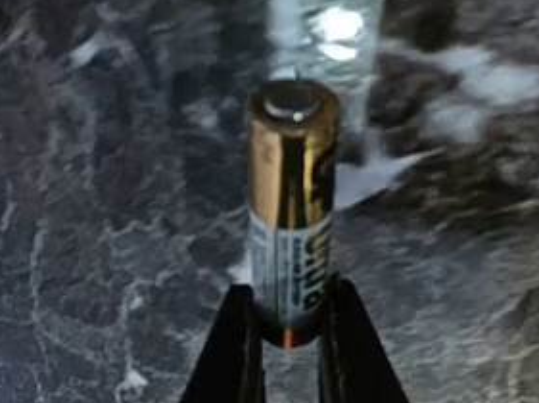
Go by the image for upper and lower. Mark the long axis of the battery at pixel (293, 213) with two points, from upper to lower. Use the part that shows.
(296, 79) and (289, 348)
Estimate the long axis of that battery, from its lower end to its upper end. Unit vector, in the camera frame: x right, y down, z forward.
x=0.00, y=-0.75, z=-0.67
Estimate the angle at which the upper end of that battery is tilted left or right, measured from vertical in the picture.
right by 1°
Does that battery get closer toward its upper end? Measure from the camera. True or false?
true
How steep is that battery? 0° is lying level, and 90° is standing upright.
6°
